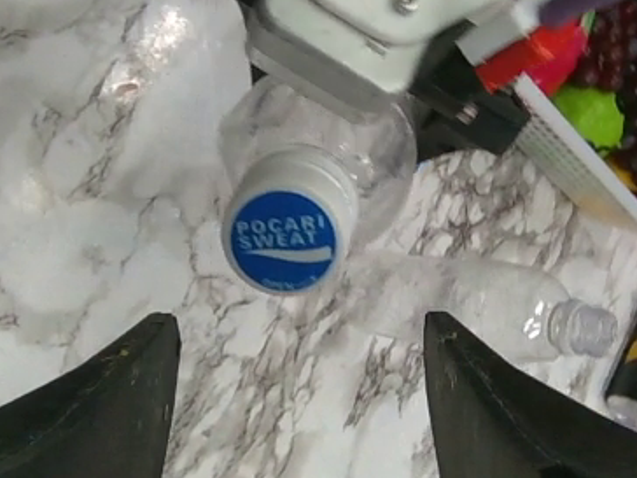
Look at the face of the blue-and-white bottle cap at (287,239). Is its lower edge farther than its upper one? yes
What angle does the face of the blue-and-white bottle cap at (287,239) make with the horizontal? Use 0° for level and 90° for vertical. 49°
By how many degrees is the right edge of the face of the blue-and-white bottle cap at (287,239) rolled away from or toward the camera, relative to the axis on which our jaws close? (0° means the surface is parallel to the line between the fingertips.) 9° toward
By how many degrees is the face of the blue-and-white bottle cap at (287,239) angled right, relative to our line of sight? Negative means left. -13
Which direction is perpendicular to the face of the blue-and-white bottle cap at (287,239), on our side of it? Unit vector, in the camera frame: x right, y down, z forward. [-0.16, 0.39, -0.90]
